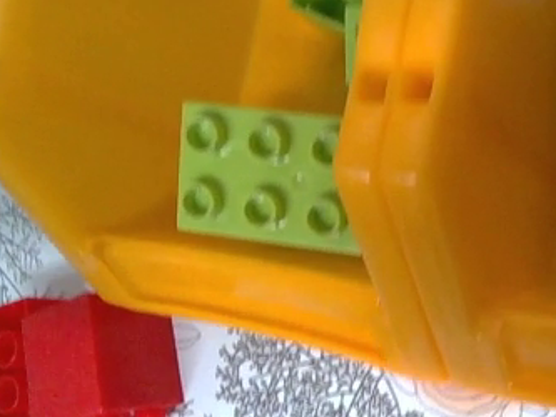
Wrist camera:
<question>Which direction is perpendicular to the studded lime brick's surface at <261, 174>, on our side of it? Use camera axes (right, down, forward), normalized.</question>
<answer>(-0.45, 0.02, -0.89)</answer>
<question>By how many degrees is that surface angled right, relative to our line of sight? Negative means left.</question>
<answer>-28</answer>
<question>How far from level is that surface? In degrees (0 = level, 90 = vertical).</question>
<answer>17°</answer>
